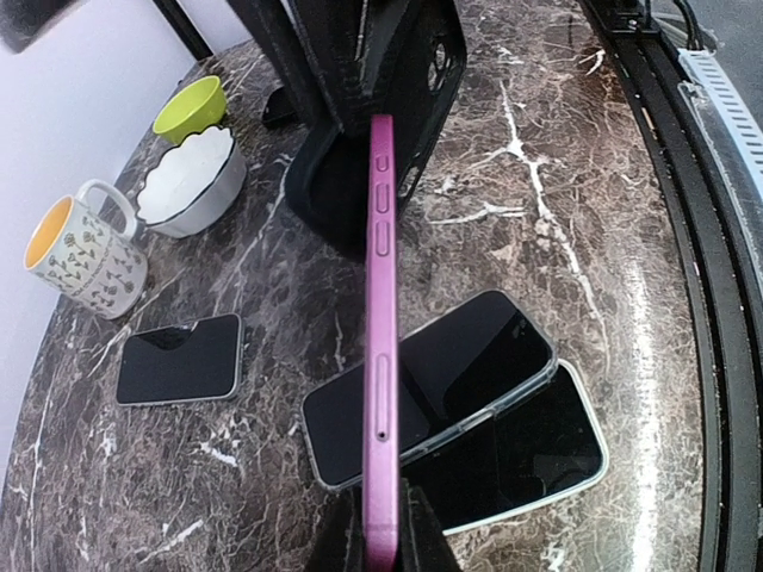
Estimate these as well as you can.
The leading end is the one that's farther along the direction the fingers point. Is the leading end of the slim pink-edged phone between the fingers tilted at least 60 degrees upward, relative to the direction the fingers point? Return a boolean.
false
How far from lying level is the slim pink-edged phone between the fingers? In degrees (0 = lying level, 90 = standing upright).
0 degrees
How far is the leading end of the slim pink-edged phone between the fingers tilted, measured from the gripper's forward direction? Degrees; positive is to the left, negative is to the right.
-2
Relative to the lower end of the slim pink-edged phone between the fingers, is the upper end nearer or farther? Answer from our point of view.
farther
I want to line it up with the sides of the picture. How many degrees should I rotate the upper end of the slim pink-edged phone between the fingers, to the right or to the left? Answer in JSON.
{"turn": "none", "degrees": 0}
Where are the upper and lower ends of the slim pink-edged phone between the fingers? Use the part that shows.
x=382, y=116 and x=379, y=571
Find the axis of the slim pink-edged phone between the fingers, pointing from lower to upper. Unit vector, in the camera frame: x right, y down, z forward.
(0.01, -0.87, 0.50)
